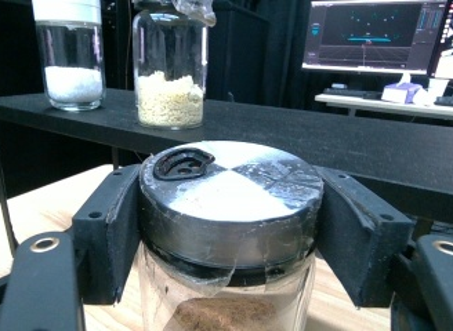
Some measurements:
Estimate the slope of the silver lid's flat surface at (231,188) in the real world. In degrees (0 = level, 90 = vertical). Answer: 5 degrees
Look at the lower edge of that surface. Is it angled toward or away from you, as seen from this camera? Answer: toward me
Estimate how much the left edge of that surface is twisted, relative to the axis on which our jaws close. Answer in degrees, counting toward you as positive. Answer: 0
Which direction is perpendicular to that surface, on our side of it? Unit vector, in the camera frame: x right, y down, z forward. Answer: (0.05, -0.90, -0.42)
